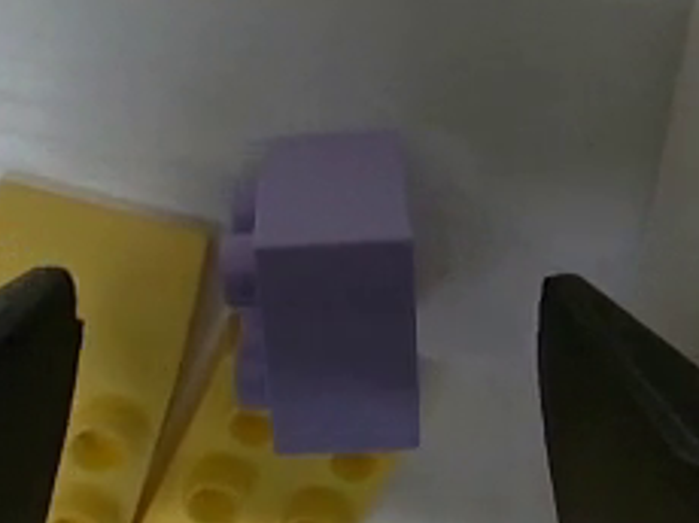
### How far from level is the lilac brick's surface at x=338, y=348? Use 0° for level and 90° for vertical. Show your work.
Normal (right, down, forward): [0.04, 0.50, -0.86]
Up: [0.02, 0.50, -0.86]
Result: 1 deg.

